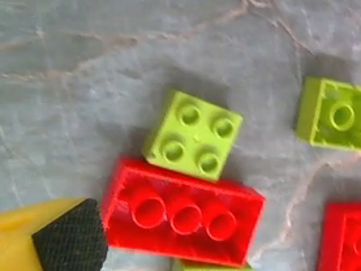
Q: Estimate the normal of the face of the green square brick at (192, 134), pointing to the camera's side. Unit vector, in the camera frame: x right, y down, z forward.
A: [0.23, 0.15, -0.96]
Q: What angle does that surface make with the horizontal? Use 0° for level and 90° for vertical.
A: 3 degrees
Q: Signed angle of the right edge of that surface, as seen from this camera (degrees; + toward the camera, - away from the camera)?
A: -15
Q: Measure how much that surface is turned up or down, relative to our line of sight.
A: down by 9 degrees
